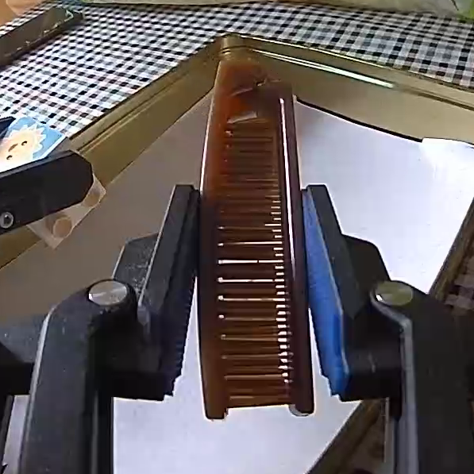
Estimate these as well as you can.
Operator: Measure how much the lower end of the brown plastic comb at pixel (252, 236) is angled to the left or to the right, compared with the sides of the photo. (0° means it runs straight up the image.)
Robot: 2 deg right
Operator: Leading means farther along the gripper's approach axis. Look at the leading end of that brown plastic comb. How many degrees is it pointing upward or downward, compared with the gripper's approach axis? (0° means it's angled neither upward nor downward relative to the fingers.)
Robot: 35 deg up
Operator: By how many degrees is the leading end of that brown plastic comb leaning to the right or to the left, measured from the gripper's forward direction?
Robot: 1 deg left
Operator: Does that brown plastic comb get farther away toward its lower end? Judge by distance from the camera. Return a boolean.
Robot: false
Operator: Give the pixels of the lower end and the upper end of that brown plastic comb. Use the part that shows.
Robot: (257, 418) and (247, 51)
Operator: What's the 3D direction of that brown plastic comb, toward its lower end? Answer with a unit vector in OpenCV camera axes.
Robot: x=0.01, y=0.94, z=-0.35
